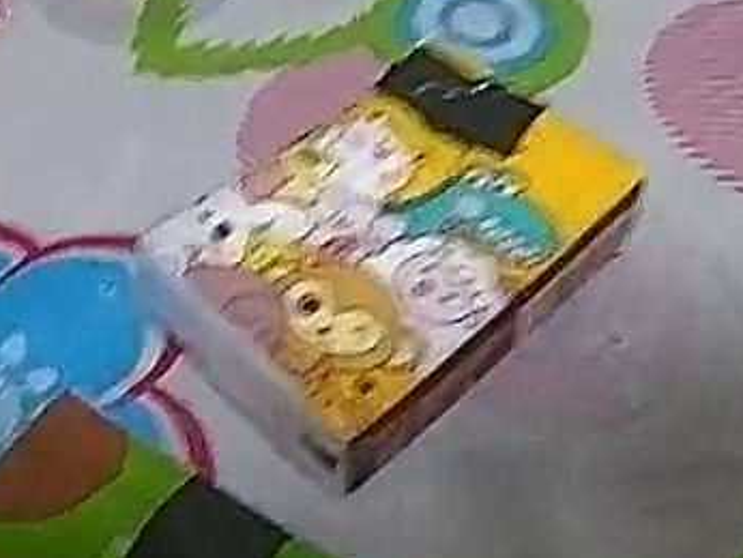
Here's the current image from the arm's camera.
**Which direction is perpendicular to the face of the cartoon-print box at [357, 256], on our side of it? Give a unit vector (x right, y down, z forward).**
x=-0.01, y=-0.60, z=-0.80

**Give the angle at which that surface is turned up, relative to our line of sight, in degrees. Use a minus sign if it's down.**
38

